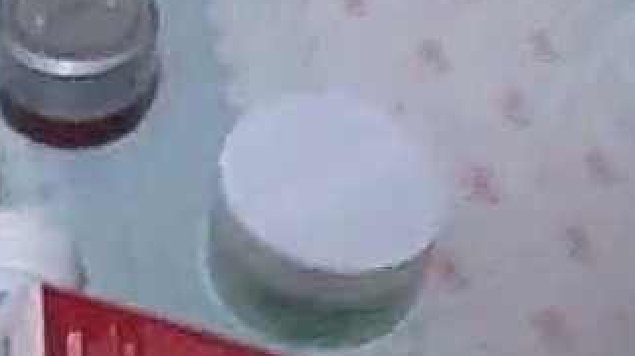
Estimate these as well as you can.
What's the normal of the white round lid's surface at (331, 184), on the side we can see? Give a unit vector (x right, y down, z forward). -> [0.15, -0.65, -0.74]
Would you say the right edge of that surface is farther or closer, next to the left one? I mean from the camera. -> Farther
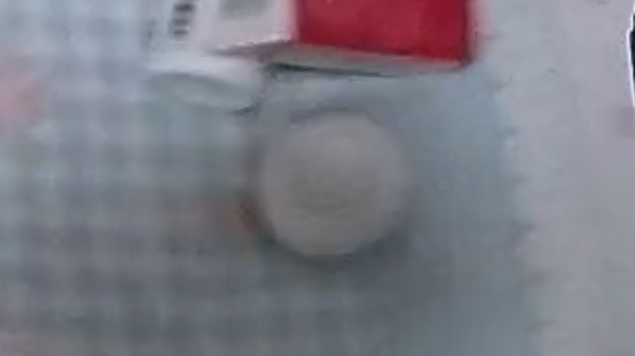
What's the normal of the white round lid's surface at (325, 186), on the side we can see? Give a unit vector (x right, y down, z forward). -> [0.15, -0.18, -0.97]
